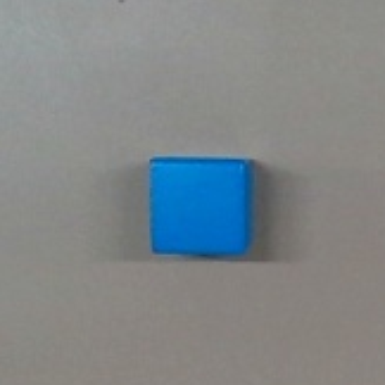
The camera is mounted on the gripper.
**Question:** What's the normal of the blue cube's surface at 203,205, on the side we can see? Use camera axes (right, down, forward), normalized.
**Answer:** (-0.08, 0.06, -1.00)

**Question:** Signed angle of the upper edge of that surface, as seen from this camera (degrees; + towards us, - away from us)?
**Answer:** 4

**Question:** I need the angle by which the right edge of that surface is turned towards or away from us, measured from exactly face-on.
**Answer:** towards by 4 degrees

